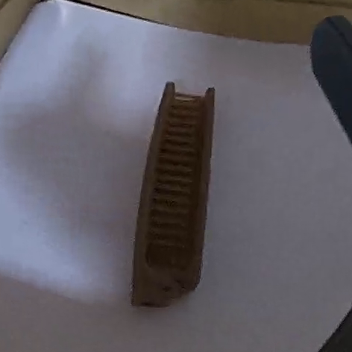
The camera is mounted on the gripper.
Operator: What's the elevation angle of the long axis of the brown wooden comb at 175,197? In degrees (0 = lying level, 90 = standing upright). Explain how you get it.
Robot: Ends: lower 159,309; upper 187,83
Axis, upper to lower (right, down, forward): (-0.09, 0.88, -0.46)
Up: (0.10, -0.47, -0.88)
Result: 1 deg
